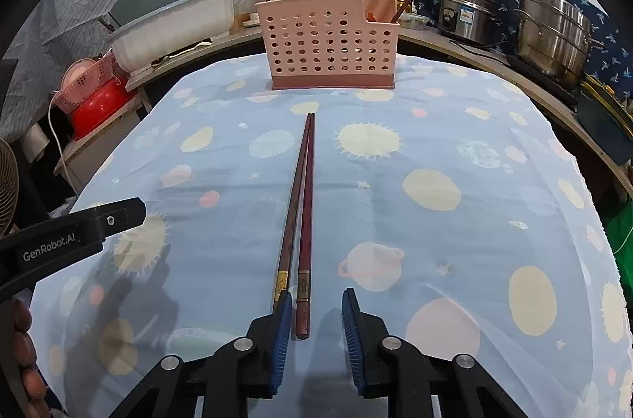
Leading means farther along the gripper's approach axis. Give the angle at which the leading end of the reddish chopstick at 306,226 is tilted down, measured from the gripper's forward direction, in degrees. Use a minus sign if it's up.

-40

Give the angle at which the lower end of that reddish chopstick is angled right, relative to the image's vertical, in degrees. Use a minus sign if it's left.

-3

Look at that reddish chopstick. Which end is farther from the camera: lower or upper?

the upper end

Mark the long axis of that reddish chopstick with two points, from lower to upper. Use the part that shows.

302,339 and 312,113

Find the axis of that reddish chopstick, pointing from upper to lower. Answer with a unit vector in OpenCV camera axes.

(-0.01, 0.75, -0.66)

